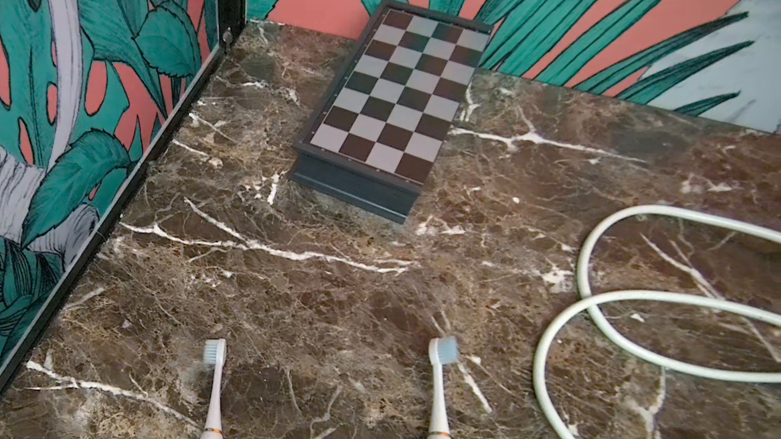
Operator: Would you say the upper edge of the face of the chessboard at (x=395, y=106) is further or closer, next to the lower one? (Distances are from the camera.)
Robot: Further
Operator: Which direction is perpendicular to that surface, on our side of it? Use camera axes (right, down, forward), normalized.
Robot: [0.29, -0.63, -0.72]
